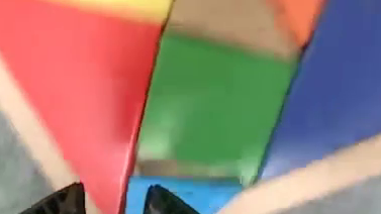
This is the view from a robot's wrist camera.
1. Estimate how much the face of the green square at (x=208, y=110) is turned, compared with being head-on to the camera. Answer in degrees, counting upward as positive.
-20
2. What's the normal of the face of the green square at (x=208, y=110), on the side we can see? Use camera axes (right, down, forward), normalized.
x=-0.16, y=0.33, z=-0.93
